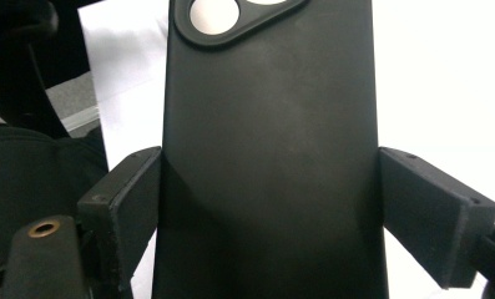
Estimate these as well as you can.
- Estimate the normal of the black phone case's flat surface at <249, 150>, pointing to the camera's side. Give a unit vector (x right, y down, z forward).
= (-0.06, -0.15, -0.99)
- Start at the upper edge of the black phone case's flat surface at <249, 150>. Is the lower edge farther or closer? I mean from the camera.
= Closer.
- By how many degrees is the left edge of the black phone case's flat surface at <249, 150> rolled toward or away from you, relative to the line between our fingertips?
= Away by 5°.
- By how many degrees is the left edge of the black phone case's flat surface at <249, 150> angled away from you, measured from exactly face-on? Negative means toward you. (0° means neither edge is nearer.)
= 3
